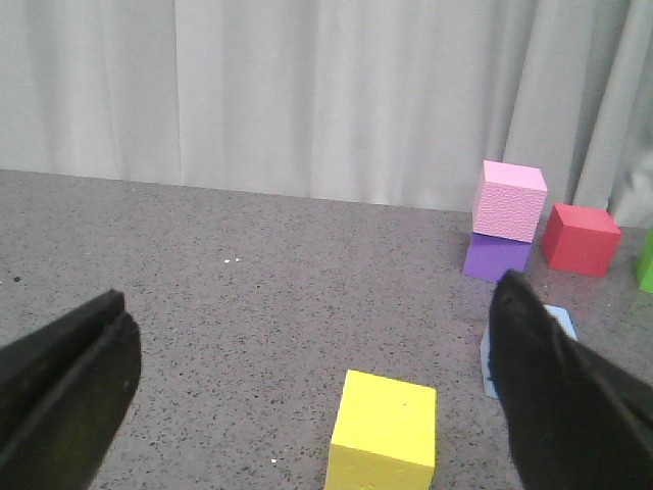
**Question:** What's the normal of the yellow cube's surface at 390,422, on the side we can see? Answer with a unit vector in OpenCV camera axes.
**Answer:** (0.09, -0.86, -0.51)

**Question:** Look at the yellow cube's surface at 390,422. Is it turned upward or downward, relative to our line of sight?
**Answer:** up

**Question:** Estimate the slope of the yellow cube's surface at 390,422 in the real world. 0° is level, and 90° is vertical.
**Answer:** 1°

